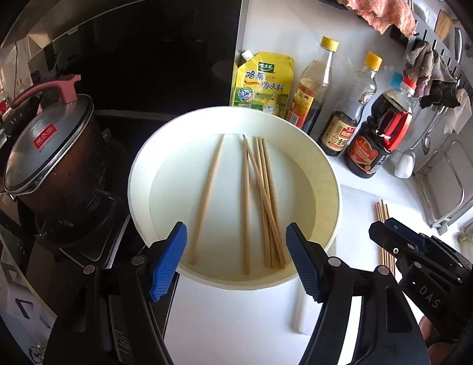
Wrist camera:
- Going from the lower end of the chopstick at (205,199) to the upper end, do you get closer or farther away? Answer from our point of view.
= Farther away.
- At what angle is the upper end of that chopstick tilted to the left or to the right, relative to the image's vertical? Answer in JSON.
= {"direction": "right", "degrees": 14}
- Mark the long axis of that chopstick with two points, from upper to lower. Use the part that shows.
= (223,134) and (190,264)
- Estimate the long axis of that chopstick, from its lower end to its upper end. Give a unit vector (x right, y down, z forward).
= x=0.13, y=-0.81, z=0.57
